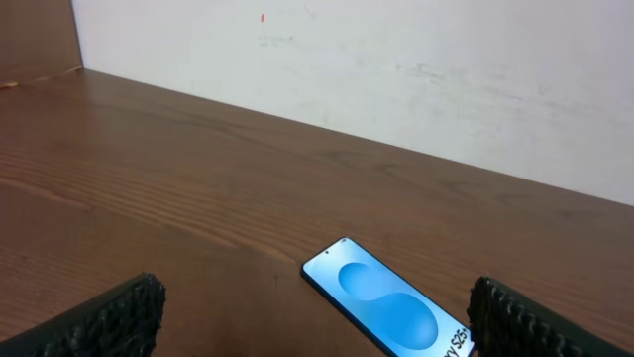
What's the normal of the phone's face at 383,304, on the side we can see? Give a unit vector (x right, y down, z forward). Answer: x=0.20, y=-0.81, z=-0.55
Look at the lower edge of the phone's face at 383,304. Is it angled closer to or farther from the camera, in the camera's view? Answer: closer to the camera
